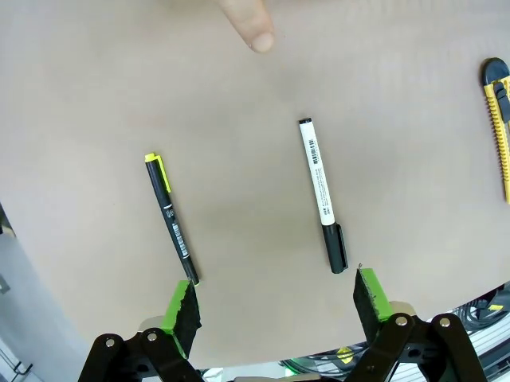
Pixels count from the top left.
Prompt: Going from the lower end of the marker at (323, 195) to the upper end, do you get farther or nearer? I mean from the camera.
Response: Nearer

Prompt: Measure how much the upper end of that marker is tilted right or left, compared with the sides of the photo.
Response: 13° left

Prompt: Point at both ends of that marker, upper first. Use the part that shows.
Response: (303, 119) and (339, 273)

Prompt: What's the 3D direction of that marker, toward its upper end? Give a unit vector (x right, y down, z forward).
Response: [-0.28, -0.93, -0.25]

